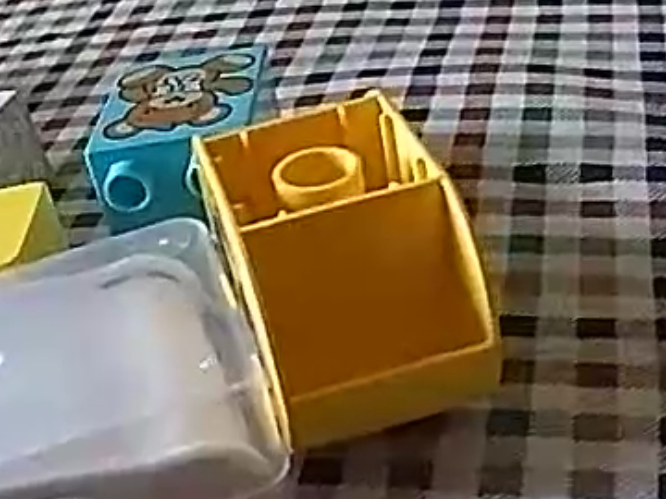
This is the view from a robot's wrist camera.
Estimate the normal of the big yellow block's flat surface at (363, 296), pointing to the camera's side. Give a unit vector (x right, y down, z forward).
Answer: [0.19, -0.14, -0.97]
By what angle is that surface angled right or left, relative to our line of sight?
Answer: 12° right
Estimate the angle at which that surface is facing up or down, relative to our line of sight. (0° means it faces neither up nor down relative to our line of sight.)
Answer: 6° up
